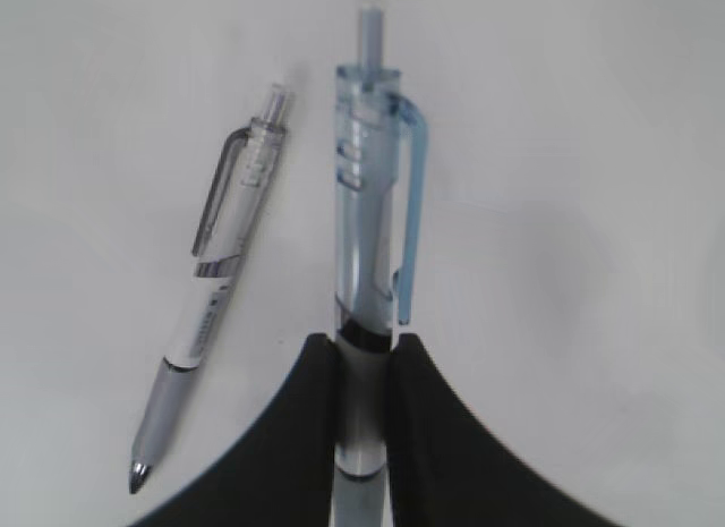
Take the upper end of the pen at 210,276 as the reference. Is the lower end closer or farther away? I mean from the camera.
Farther away
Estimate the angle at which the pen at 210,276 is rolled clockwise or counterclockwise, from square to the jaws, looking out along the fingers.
Clockwise by 21°
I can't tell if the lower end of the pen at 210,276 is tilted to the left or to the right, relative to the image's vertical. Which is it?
To the left
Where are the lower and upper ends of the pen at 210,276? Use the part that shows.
136,494 and 274,83
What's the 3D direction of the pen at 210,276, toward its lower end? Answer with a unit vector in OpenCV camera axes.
x=-0.36, y=0.89, z=0.28
